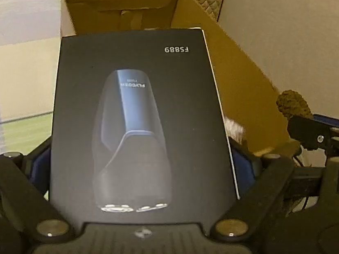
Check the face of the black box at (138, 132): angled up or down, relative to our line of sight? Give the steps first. Normal (right, down, forward): (0.07, -0.39, -0.92)
Result: Up
